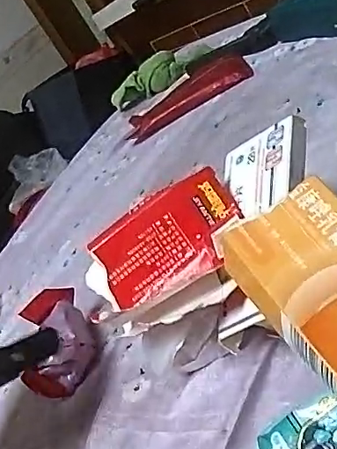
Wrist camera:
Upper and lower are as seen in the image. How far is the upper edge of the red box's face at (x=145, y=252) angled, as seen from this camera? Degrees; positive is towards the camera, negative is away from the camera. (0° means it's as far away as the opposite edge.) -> -2
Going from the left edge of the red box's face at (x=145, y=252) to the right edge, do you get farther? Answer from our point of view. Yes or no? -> No
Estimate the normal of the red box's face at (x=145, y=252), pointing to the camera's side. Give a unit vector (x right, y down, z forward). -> [-0.18, -0.09, -0.98]
